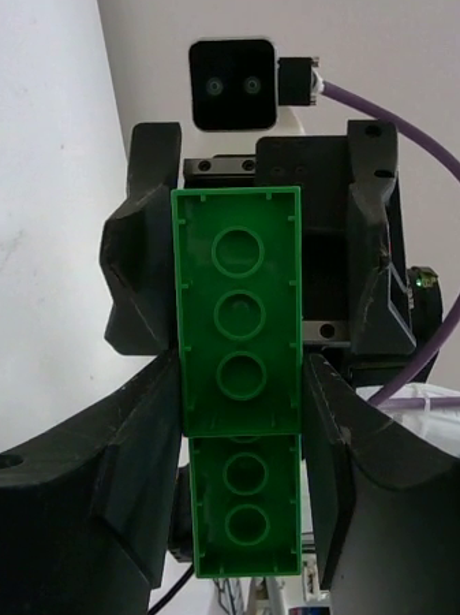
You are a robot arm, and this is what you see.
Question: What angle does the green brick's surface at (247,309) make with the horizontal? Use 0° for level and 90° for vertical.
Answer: 81°

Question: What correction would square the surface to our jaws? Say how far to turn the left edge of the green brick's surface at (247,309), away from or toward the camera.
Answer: Turn it 3° away from the camera

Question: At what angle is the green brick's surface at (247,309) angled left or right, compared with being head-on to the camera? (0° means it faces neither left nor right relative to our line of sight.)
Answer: 0°

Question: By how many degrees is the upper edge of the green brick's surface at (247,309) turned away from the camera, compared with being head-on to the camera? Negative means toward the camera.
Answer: -5

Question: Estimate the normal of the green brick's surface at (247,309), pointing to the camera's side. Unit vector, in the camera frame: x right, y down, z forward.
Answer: x=-0.03, y=0.08, z=-1.00

